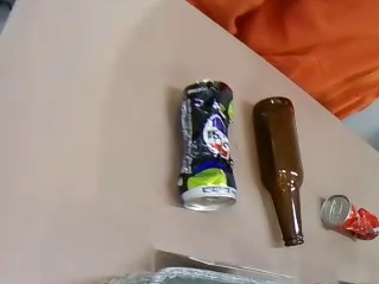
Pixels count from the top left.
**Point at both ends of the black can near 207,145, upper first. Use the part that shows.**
207,81 and 208,210

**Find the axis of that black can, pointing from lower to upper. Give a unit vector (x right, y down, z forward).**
(-0.02, -0.93, 0.38)

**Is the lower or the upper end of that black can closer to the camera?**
Lower.

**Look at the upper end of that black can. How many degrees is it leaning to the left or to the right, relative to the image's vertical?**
0 degrees.

